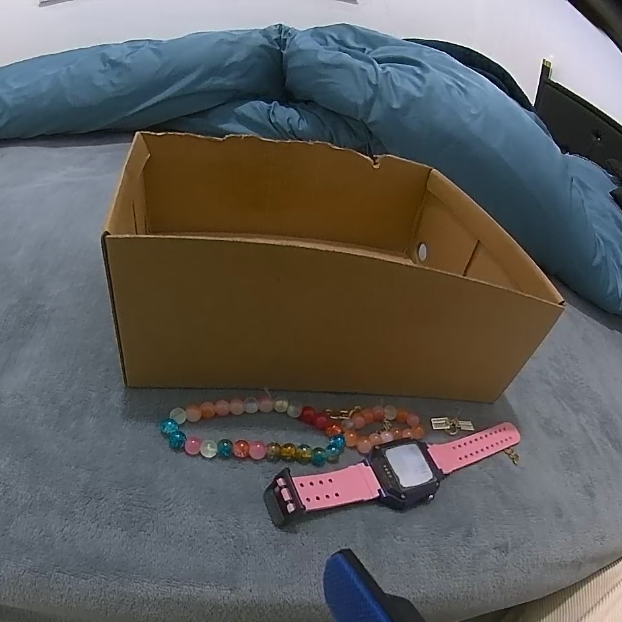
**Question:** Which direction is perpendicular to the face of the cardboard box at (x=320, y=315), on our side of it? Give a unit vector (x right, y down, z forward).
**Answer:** [0.21, 0.63, -0.75]

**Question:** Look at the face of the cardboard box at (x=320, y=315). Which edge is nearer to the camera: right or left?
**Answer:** Left.

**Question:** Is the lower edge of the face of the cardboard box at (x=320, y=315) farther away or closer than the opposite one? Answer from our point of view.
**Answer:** Farther away.

